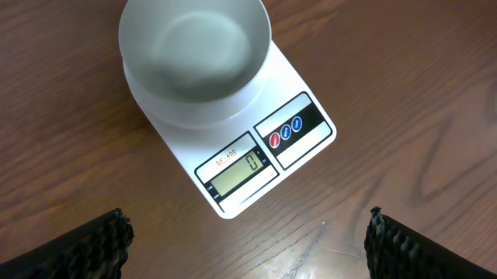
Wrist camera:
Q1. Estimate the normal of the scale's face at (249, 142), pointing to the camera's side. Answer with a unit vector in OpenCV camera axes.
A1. [0.12, -0.05, -0.99]

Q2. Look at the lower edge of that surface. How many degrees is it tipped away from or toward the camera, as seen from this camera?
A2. toward by 3°

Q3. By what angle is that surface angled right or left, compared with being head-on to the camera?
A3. right by 7°

